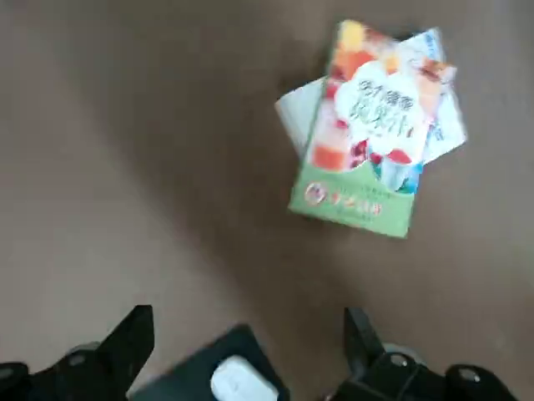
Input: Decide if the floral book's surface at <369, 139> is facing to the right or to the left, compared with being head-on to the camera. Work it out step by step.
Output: Normal (right, down, forward): [0.27, 0.11, -0.96]
Result: Right
